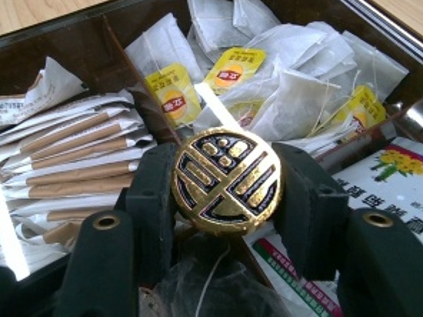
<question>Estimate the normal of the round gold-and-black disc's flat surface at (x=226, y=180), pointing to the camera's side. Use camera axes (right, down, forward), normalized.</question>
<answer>x=-0.04, y=-0.47, z=-0.88</answer>
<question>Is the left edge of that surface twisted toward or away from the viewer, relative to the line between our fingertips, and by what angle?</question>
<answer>away by 5 degrees</answer>
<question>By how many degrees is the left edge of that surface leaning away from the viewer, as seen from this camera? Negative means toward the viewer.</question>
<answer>0</answer>
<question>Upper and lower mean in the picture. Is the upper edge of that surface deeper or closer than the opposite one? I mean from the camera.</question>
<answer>deeper</answer>
